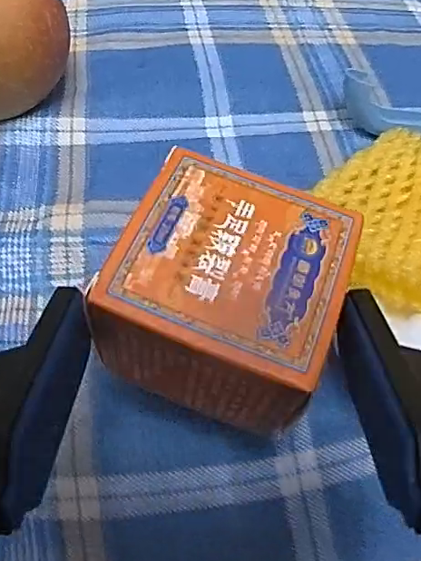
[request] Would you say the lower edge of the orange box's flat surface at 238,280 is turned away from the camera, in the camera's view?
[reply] No.
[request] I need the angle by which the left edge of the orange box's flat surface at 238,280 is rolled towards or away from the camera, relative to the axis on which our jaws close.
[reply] 6° towards the camera.
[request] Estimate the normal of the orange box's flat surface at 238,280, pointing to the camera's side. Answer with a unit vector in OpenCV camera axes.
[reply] [0.10, -0.42, -0.90]
